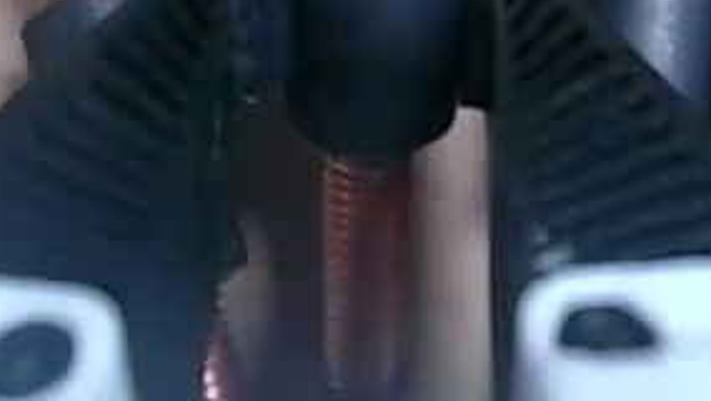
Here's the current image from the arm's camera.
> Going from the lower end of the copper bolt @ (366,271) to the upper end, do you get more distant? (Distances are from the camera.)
no
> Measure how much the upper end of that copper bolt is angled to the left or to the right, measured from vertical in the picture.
0°
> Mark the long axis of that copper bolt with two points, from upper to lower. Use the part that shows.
(366,155) and (367,396)
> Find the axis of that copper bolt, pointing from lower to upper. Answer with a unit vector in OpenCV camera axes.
x=-0.01, y=-0.98, z=-0.17
